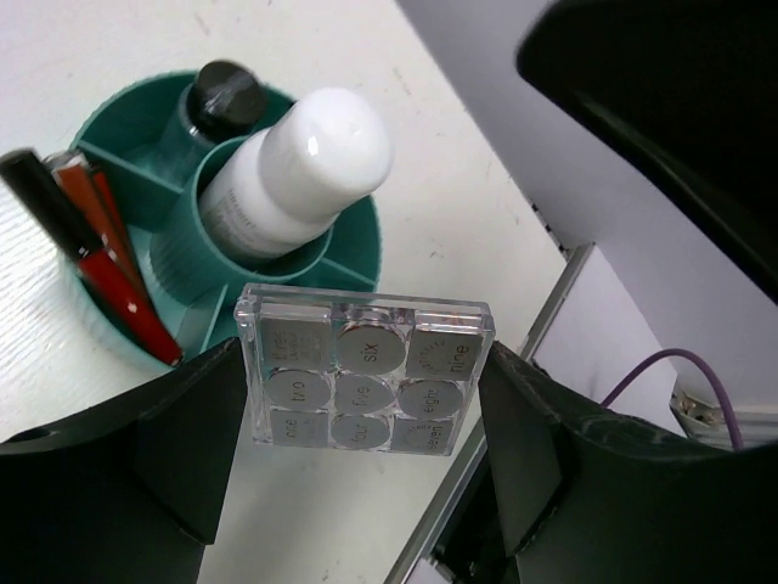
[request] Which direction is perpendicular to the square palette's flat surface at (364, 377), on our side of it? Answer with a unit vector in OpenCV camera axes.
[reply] x=-0.03, y=0.59, z=-0.80
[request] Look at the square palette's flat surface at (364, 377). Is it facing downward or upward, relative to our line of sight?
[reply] down
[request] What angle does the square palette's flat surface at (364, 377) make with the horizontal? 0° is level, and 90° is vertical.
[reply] 58°
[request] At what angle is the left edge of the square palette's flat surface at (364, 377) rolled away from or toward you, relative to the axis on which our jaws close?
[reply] 2° away
